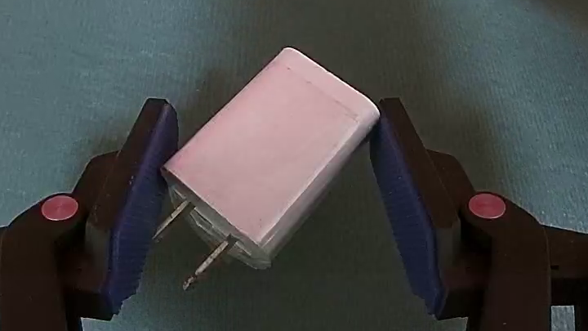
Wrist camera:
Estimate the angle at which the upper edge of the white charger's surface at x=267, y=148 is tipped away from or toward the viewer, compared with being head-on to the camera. 21 degrees away
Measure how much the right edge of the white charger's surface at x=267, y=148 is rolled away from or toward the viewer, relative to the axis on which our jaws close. 2 degrees away
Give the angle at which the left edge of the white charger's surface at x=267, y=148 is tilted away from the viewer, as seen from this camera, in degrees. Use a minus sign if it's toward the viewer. -2
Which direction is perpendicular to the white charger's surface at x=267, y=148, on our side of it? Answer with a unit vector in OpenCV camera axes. [0.07, -0.32, -0.94]
